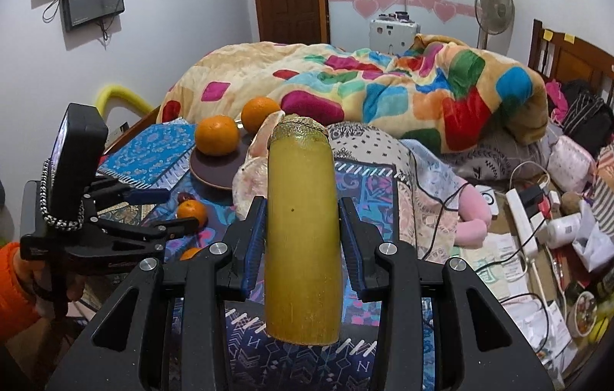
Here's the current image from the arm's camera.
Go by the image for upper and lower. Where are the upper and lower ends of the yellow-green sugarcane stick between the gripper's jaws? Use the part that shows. x=300, y=117 and x=304, y=345
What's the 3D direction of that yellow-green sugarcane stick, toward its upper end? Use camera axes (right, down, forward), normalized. x=-0.03, y=-0.95, z=0.31
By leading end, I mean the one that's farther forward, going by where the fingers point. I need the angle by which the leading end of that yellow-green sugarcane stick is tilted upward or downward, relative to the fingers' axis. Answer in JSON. {"direction": "up", "degrees": 45}
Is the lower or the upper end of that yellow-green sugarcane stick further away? upper
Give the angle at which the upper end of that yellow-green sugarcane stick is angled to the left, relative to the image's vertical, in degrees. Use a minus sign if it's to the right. 1
